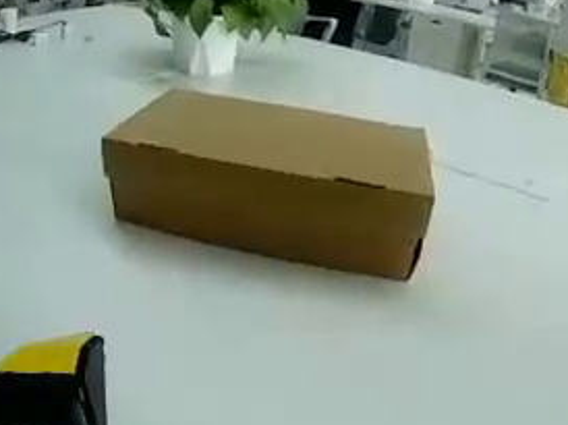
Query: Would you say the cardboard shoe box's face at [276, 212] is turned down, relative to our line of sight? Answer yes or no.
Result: yes
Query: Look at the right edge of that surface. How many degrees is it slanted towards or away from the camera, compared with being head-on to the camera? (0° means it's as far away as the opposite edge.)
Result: towards by 17°
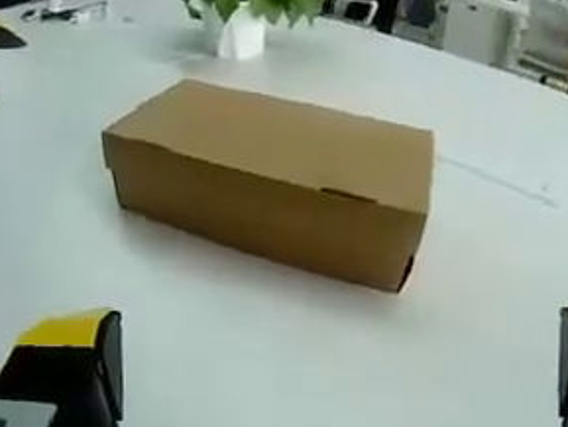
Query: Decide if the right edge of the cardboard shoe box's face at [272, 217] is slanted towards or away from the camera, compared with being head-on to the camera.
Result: towards
